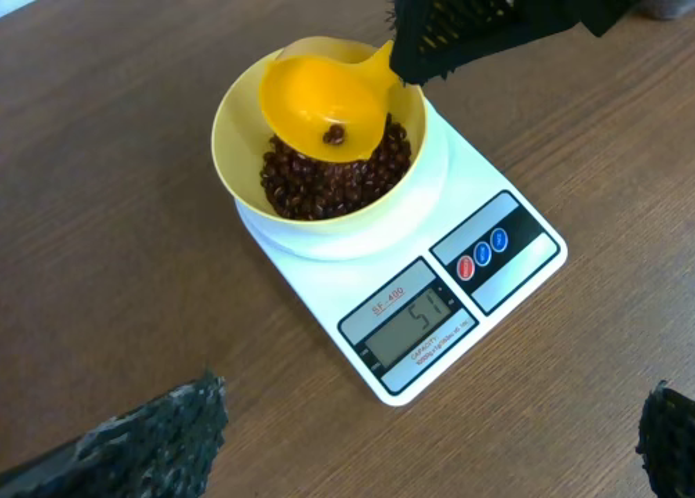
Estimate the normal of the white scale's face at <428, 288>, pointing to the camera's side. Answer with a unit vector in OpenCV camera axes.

(-0.14, -0.28, -0.95)

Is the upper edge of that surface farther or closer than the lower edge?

Farther.

